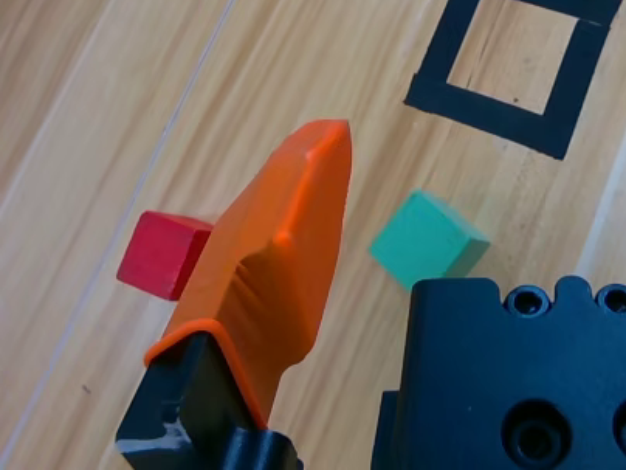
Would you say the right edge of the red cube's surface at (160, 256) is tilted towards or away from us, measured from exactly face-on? Towards
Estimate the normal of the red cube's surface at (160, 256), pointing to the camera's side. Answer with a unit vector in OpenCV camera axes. [-0.51, -0.10, -0.85]
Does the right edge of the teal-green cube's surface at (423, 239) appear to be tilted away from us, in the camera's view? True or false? False
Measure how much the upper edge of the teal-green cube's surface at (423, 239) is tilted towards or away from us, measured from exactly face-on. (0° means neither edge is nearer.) 5° away
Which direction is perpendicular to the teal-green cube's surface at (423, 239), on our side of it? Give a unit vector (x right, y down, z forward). [-0.50, -0.10, -0.86]
